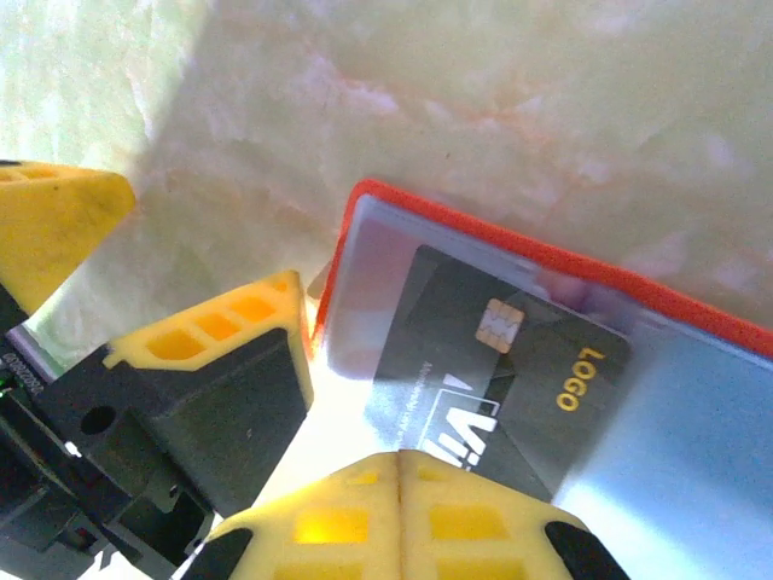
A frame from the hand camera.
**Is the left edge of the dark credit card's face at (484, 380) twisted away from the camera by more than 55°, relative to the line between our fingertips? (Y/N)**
N

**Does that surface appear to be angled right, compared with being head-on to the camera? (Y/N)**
N

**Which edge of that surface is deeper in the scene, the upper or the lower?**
the lower edge

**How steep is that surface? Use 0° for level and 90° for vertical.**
3°

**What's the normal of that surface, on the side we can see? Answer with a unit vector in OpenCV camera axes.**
[-0.56, 0.16, -0.81]

